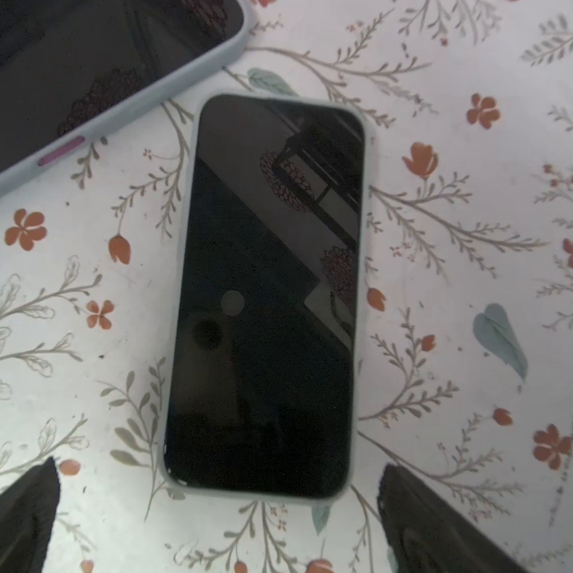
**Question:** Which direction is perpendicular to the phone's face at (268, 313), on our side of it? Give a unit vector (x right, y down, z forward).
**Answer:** [0.25, -0.13, -0.96]

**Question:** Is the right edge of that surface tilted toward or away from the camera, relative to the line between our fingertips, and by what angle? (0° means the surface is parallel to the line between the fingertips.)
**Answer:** Away from the camera by 3 degrees.

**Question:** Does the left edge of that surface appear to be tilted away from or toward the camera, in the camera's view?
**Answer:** Toward the camera.

